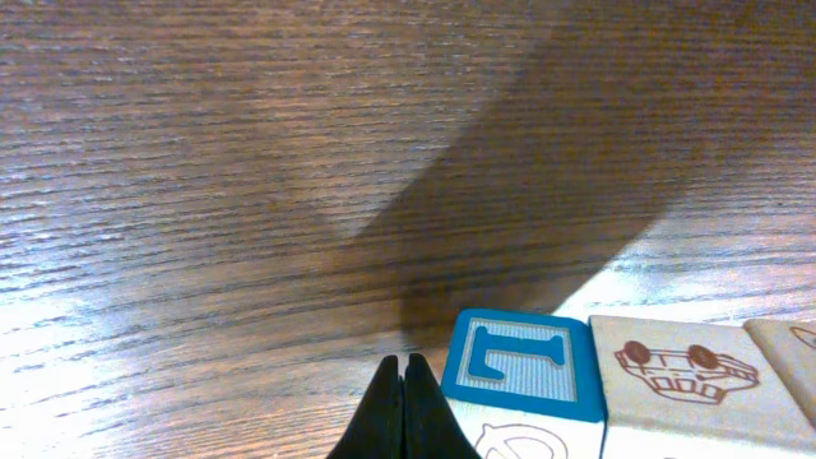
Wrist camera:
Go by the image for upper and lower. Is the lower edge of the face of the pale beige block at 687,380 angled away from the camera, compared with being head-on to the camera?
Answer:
No.
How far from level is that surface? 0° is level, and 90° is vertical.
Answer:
84°.
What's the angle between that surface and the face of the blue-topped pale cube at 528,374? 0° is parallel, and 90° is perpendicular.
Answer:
3°.
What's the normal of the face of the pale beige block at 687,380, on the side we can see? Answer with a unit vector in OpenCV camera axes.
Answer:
x=0.02, y=-0.88, z=-0.47
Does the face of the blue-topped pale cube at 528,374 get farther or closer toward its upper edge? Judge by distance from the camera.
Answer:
Farther.
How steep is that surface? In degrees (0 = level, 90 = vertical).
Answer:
84°.
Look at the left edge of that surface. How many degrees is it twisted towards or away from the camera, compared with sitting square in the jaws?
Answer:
Away by 2°.
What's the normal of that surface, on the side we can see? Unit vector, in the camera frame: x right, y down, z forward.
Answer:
x=-0.02, y=-0.87, z=-0.49
